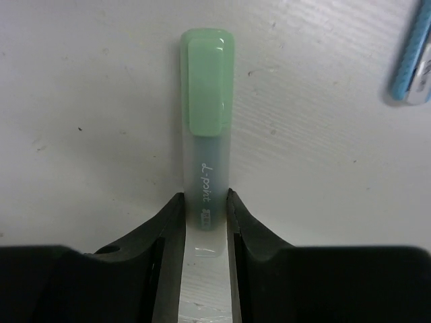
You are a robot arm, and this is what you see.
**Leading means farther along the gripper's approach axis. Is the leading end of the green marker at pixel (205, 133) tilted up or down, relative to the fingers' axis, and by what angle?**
64° up

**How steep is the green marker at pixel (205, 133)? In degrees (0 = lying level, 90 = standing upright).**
4°

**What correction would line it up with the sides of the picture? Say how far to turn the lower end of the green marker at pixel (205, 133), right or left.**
turn it 1° right

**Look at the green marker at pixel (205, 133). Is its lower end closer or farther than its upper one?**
farther

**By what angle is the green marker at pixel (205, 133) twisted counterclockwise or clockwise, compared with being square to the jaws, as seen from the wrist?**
3° clockwise

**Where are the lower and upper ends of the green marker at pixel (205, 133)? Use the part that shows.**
(203, 230) and (207, 28)

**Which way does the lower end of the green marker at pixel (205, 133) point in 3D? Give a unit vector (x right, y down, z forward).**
[-0.03, 0.91, 0.41]

